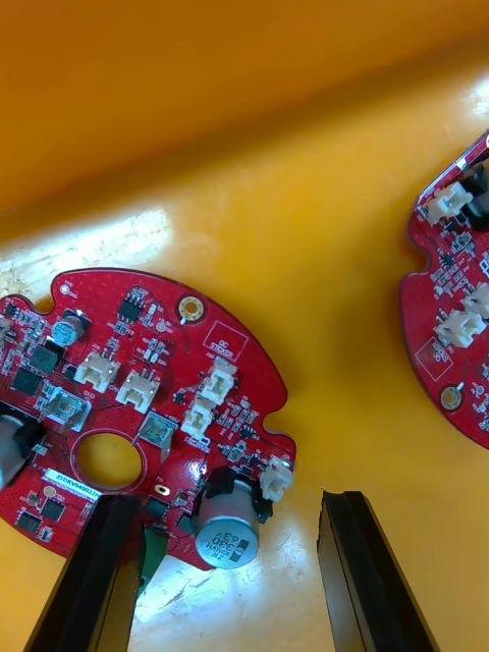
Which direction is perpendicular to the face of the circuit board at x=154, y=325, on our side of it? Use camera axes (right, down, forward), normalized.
(0.02, 0.27, -0.96)
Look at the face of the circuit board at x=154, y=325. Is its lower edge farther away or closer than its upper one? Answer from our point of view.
Farther away
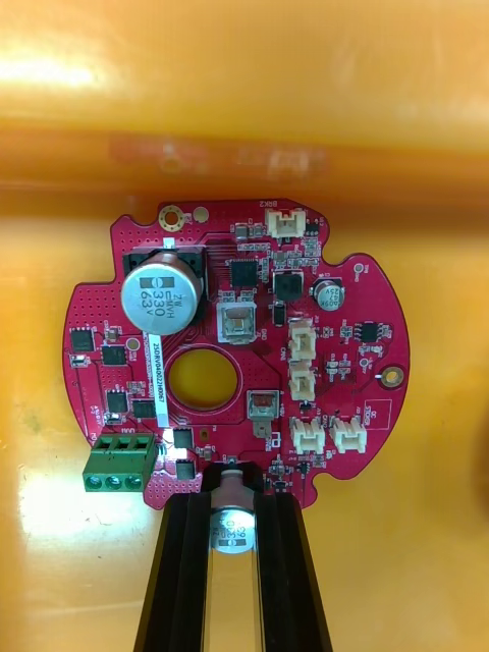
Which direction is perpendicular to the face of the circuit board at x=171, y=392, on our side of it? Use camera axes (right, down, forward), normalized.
(0.15, 0.27, -0.95)
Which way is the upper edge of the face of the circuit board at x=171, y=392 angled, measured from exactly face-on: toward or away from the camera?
Toward
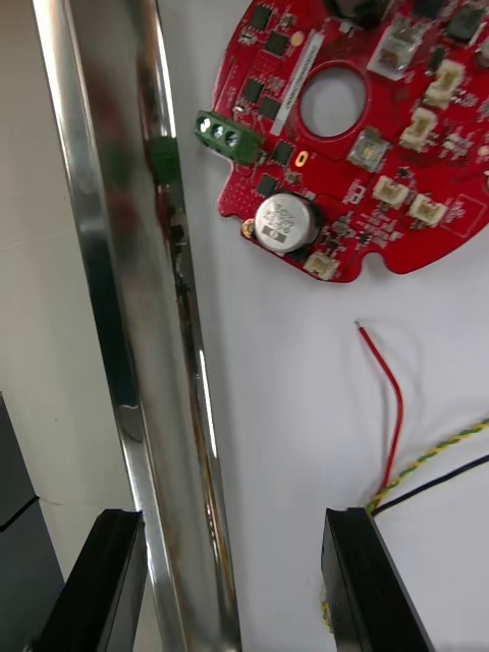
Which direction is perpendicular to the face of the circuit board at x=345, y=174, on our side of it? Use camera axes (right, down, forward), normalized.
(-0.37, 0.20, -0.90)
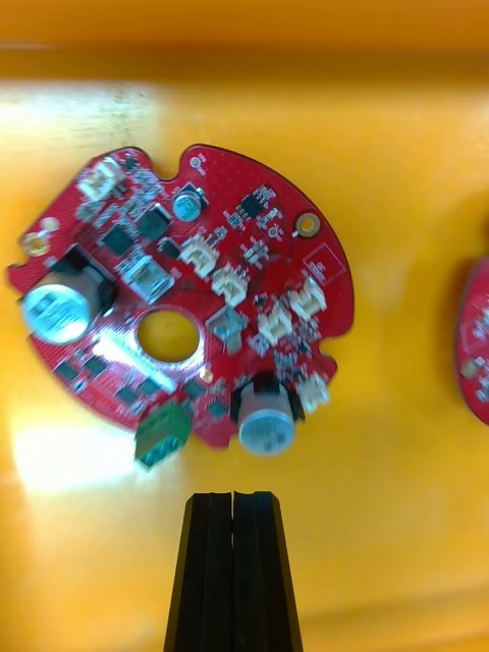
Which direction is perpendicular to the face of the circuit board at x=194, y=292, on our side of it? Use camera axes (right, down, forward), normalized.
(0.06, 0.45, -0.89)
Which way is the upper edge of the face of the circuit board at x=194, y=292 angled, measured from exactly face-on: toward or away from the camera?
Toward
